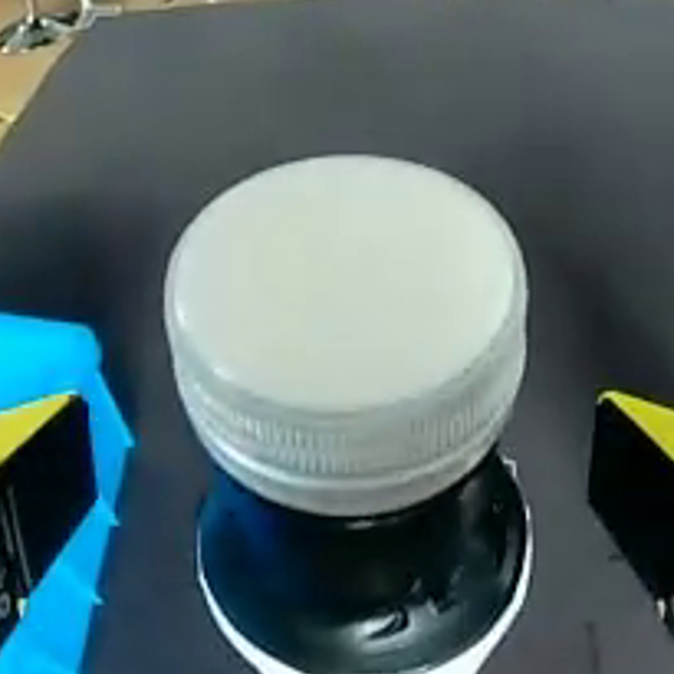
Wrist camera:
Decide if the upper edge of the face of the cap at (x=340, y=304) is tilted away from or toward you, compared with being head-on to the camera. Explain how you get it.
Normal (right, down, forward): (-0.06, -0.55, -0.83)
Result: Away.
